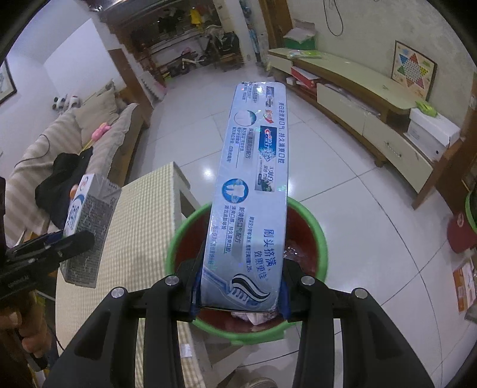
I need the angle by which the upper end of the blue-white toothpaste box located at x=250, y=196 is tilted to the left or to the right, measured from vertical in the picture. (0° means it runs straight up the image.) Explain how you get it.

Ends: upper x=260, y=80; lower x=237, y=311
Result: 6° right

